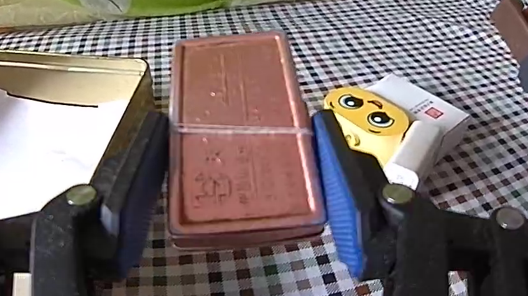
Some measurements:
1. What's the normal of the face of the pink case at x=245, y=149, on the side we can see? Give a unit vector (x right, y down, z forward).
(0.02, -0.46, -0.89)
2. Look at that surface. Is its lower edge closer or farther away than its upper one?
closer
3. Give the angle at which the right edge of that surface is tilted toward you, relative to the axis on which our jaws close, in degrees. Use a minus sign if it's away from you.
3
